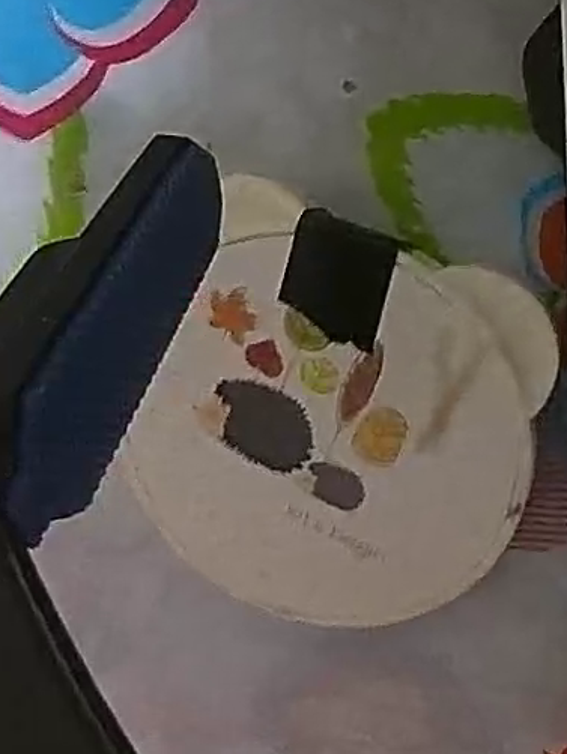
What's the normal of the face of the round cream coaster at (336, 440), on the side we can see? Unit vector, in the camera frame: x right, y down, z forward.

[-0.37, 0.20, -0.91]

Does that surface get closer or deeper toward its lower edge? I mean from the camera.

Deeper

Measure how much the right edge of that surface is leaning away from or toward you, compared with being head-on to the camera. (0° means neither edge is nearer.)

19° toward me

